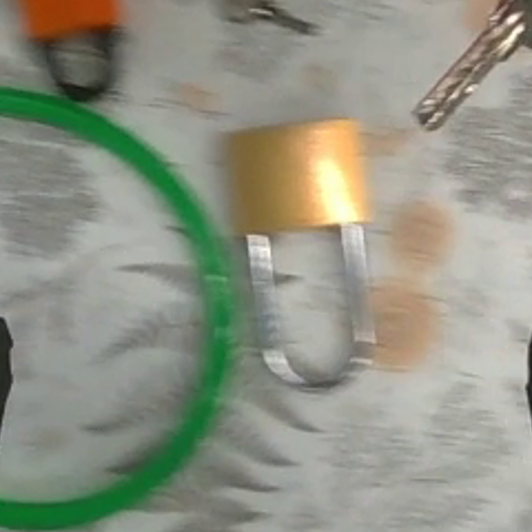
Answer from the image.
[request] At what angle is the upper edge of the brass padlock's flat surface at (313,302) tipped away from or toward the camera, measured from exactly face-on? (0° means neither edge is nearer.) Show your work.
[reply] Normal (right, down, forward): [-0.07, 0.02, -1.00]
Result: 3 degrees toward
